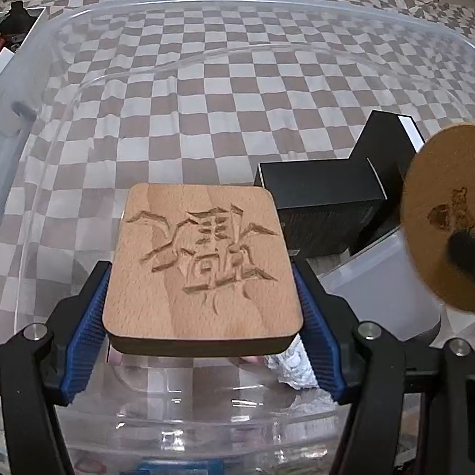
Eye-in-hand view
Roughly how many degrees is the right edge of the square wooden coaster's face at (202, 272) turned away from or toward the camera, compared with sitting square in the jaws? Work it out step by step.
Normal (right, down, forward): x=0.11, y=-0.68, z=-0.73
Line between the fingertips: x=0.99, y=-0.01, z=0.13
Result: 1 deg away
